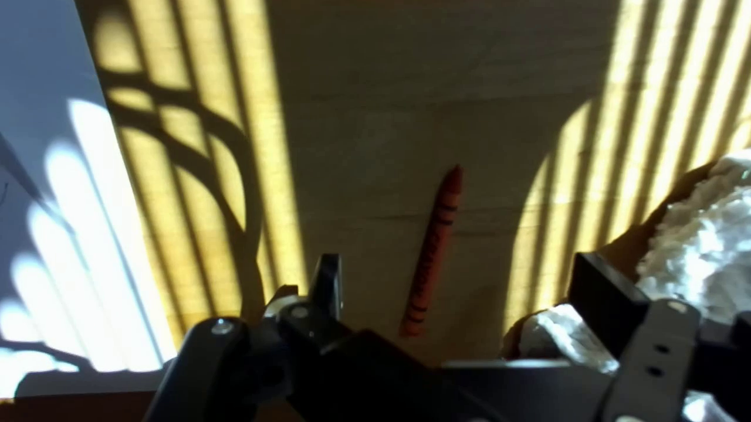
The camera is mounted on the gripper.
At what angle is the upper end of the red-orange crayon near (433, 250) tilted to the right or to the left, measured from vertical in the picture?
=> 16 degrees to the right
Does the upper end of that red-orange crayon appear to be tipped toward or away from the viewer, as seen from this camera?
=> toward the viewer
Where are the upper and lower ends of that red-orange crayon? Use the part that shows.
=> (456, 165) and (408, 338)
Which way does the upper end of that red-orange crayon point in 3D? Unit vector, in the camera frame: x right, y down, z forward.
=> [0.19, -0.91, -0.37]
